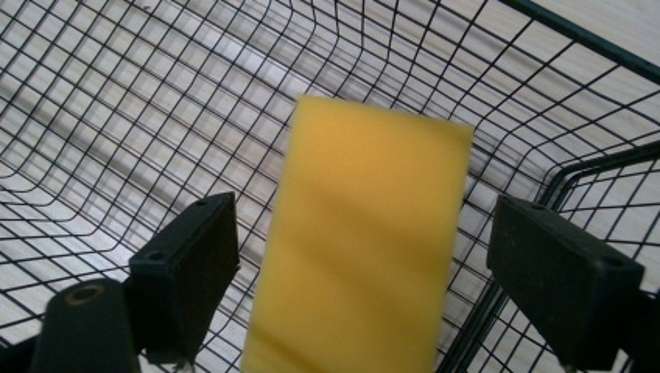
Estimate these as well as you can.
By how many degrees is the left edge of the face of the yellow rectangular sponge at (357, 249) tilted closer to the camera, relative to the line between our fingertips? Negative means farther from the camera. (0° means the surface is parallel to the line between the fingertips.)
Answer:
-3
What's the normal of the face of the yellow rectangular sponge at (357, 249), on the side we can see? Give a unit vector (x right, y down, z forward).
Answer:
x=-0.04, y=-0.11, z=-0.99
